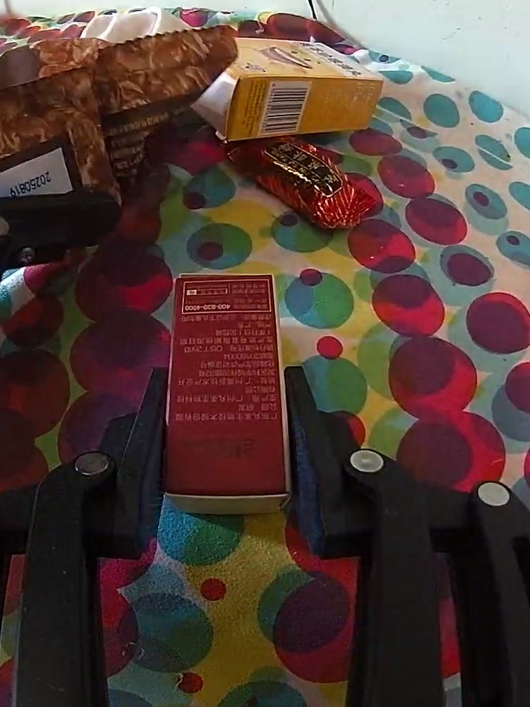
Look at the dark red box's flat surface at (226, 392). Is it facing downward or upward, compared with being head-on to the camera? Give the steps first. Normal (right, down, forward): [0.05, -0.41, -0.91]
Result: Upward
